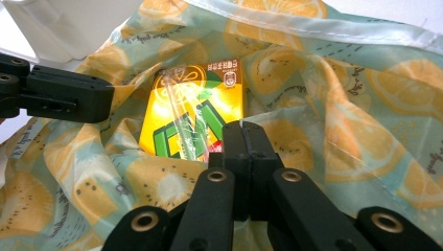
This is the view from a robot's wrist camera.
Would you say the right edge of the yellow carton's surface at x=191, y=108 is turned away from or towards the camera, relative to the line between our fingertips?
towards

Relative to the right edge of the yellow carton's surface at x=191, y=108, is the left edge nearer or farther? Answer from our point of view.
farther

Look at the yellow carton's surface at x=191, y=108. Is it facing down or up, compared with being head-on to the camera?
up

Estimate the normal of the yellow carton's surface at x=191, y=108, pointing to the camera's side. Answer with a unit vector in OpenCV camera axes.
(-0.21, -0.47, -0.86)

